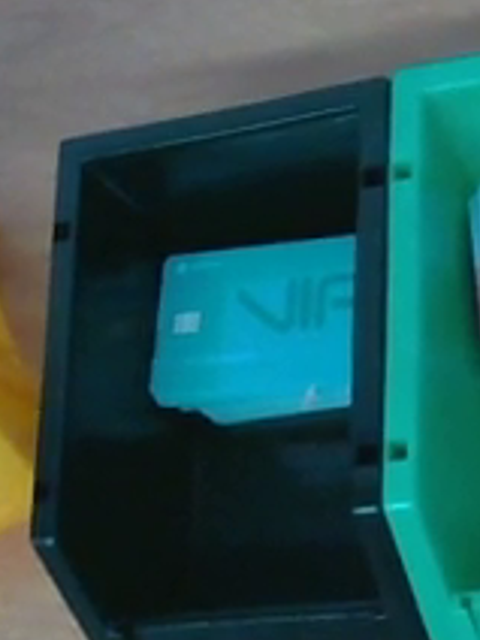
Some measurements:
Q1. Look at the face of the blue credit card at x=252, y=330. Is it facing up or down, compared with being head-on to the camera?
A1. Up.

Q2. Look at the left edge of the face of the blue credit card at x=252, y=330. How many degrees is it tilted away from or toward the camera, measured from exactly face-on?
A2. Away from the camera by 27°.

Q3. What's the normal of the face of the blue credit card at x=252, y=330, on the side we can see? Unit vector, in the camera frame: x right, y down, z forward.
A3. (-0.44, -0.35, -0.83)

